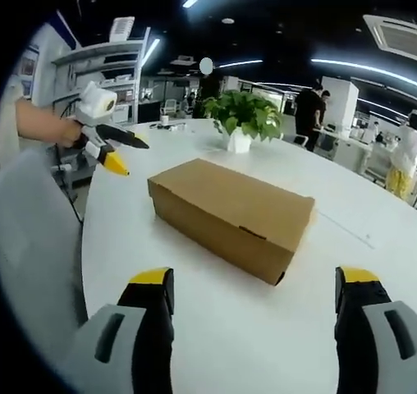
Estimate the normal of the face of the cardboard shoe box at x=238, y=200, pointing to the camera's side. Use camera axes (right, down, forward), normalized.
x=0.02, y=-0.85, z=-0.53
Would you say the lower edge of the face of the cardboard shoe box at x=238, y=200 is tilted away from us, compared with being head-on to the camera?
no
